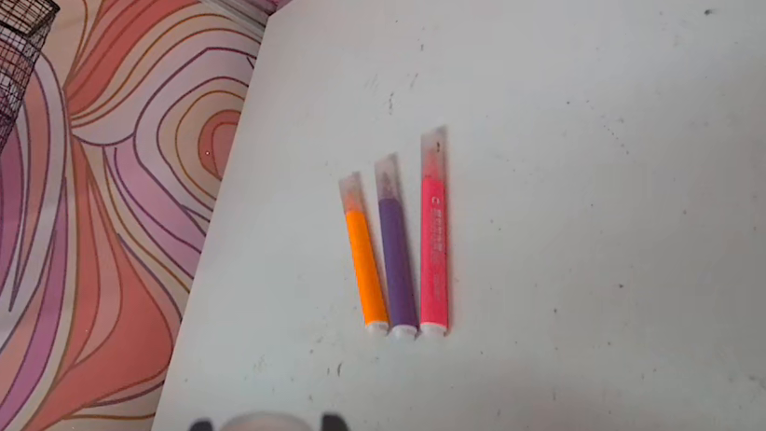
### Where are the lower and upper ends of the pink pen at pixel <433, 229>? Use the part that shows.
<434, 336> and <433, 128>

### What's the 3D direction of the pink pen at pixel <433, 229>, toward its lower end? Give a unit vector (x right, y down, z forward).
x=-0.06, y=0.87, z=-0.49

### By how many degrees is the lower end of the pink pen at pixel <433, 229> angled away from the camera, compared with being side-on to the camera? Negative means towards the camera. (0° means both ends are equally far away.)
-29

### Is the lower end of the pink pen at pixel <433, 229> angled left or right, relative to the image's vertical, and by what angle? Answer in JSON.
{"direction": "none", "degrees": 0}

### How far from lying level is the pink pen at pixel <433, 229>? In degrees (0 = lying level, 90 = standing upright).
2°

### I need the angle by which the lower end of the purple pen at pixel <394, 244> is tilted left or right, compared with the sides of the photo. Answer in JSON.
{"direction": "right", "degrees": 7}

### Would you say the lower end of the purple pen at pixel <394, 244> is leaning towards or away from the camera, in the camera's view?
towards

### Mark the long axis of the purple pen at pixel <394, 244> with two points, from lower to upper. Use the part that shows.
<406, 337> and <383, 156>

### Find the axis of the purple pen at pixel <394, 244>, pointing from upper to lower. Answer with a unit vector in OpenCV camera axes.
x=0.09, y=0.80, z=-0.59

